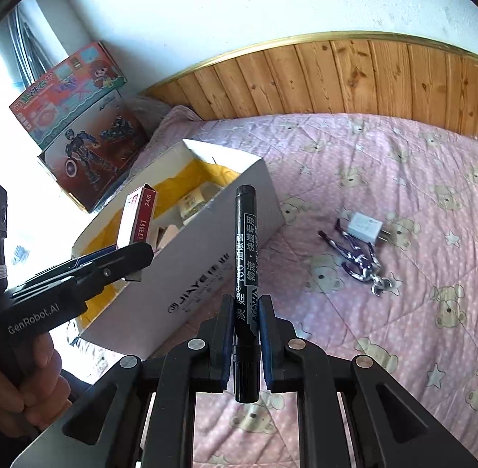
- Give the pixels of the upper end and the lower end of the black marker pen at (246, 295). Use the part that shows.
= (246, 185) and (245, 403)
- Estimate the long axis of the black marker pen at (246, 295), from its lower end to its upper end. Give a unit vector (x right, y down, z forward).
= (0.02, -0.90, 0.44)
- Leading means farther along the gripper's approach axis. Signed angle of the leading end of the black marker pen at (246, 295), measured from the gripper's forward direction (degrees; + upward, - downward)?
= 51
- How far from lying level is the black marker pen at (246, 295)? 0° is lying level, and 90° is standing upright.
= 12°.
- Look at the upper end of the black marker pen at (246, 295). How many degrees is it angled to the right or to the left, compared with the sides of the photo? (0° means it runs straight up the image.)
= 0°.
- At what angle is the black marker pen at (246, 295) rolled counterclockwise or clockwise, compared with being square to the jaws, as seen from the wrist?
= 0°.
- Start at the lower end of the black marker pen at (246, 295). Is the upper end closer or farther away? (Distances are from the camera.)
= Farther away.
